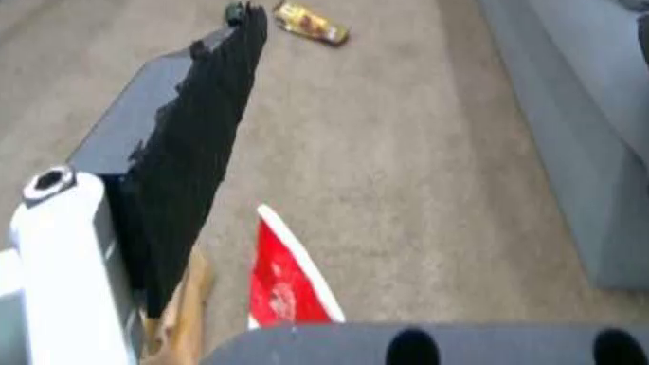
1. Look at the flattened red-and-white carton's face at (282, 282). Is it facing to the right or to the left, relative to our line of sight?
Left.
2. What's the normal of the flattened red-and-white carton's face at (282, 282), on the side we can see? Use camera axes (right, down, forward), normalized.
x=-0.73, y=-0.02, z=-0.68
